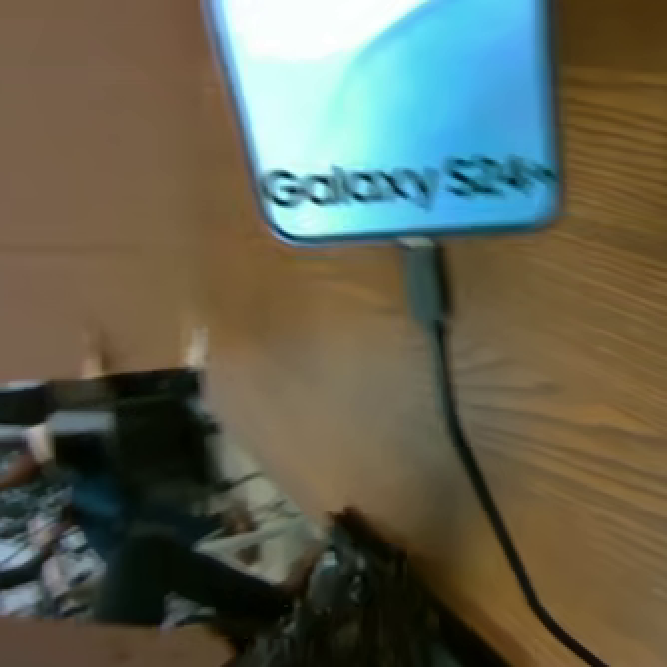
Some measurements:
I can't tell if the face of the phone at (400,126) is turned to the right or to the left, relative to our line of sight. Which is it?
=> Left.
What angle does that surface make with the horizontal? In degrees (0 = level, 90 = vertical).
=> 48 deg.
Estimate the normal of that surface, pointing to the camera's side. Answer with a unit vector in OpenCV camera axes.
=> [-0.30, 0.37, -0.88]
